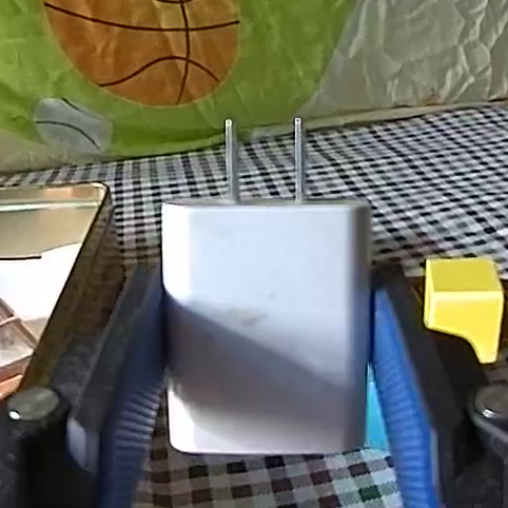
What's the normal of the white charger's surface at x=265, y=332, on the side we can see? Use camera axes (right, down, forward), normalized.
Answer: [-0.06, 0.18, -0.98]
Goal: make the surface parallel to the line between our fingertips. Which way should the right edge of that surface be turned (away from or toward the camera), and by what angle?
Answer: turn it 3 deg away from the camera
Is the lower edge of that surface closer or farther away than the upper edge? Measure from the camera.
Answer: farther away
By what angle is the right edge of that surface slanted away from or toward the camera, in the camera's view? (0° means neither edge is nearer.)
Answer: 2 deg toward
